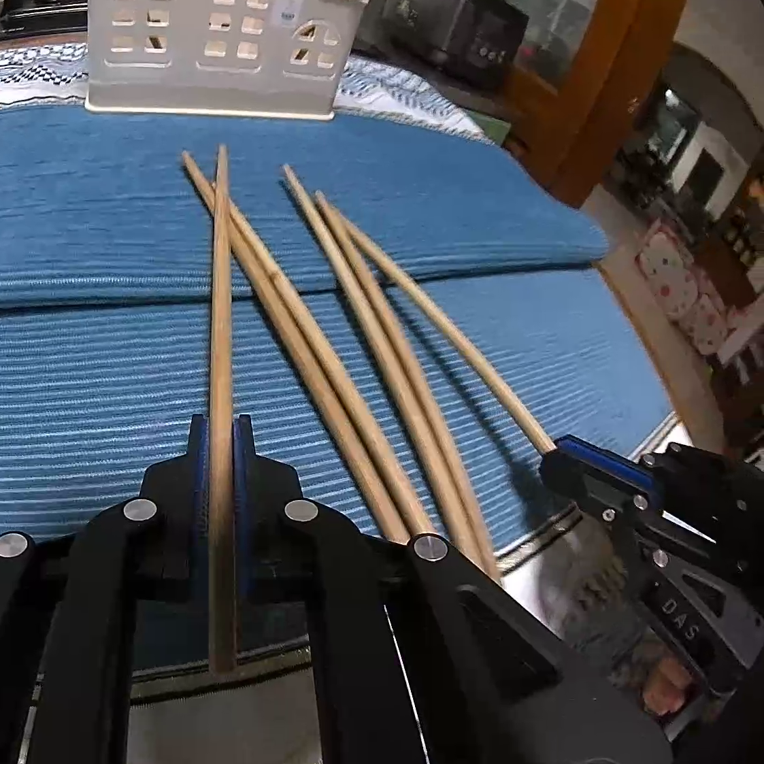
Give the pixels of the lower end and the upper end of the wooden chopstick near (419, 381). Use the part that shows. (495, 579) and (315, 192)
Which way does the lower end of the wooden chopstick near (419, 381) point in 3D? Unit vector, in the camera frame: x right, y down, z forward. x=0.41, y=0.88, z=-0.25
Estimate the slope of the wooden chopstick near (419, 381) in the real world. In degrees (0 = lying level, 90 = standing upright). 1°
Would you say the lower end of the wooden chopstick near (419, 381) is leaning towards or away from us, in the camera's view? Towards us
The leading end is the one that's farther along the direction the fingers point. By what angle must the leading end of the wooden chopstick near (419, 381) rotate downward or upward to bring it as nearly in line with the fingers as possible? Turn it 43° downward
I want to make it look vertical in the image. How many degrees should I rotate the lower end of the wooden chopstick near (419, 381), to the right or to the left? Turn it 25° to the left
